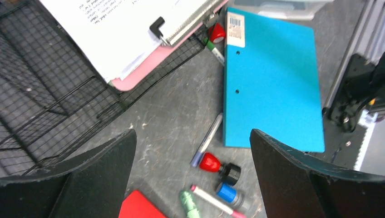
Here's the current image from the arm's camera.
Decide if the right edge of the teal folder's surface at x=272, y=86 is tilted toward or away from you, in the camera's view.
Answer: Away from me
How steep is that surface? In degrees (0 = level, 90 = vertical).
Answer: 6 degrees
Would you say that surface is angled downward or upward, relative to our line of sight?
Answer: Upward
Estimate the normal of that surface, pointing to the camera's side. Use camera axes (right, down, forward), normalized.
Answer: [0.24, -0.20, -0.95]
